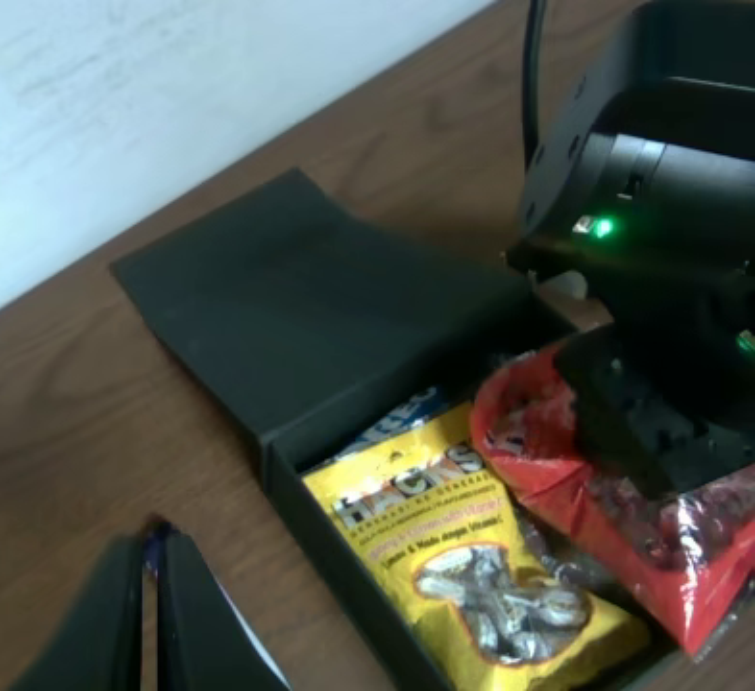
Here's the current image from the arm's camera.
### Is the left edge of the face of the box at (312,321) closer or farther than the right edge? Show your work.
Normal (right, down, forward): (-0.11, -0.73, -0.67)
Result: Farther.

